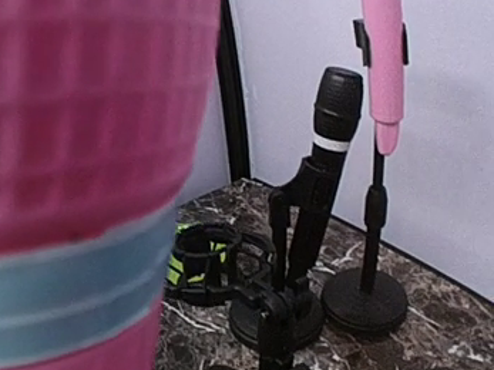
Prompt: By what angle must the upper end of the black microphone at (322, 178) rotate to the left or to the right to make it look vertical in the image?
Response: turn it to the left by 14°

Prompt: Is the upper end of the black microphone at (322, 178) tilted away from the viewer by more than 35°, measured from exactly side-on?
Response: no

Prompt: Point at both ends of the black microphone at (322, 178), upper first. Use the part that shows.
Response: (344, 68) and (292, 285)

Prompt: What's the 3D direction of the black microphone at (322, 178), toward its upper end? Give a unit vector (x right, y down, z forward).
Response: (0.17, -0.89, -0.43)

